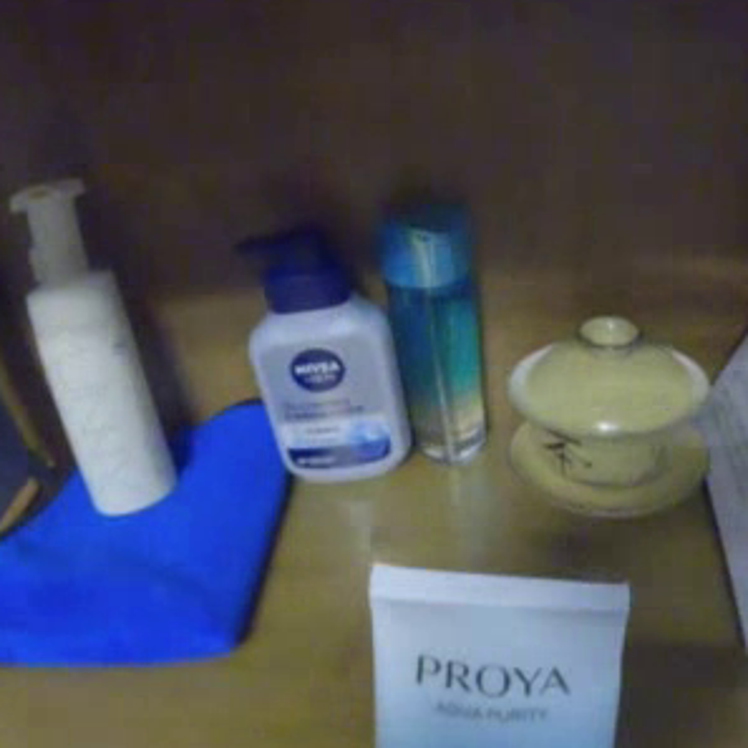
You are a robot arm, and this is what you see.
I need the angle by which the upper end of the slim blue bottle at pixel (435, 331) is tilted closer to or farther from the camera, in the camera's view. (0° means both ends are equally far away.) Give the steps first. Ends: upper (417, 202); lower (454, 462)
Axis, lower to upper (right, down, forward): x=-0.16, y=-0.82, z=-0.54
Result: 31° closer
